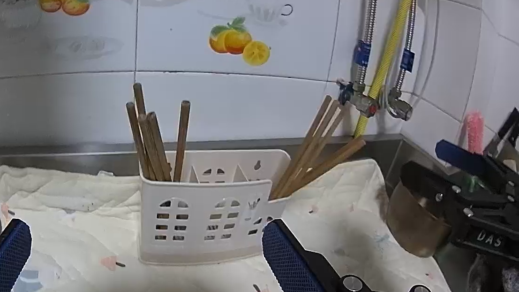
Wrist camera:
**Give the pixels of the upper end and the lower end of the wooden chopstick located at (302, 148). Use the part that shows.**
(329, 95) and (272, 199)

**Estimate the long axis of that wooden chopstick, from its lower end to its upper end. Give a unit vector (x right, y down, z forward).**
[0.40, -0.80, -0.44]

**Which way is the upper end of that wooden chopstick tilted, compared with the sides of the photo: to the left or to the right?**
Right.

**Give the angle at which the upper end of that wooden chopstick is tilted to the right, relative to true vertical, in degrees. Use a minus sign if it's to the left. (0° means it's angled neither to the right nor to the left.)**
11

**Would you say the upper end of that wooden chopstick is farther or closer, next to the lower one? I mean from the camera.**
Closer.

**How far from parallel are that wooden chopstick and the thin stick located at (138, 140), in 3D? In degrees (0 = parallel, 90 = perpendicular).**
24 degrees.

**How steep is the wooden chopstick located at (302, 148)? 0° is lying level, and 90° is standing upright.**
79 degrees.

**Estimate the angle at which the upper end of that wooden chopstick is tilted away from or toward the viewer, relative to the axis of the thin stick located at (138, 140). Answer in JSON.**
{"direction": "away", "degrees": 23}

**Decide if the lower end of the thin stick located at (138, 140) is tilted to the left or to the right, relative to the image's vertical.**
Right.

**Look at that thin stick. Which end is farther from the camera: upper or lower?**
Lower.

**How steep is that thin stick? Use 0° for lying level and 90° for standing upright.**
69 degrees.

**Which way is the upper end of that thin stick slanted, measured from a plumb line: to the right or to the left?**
Left.

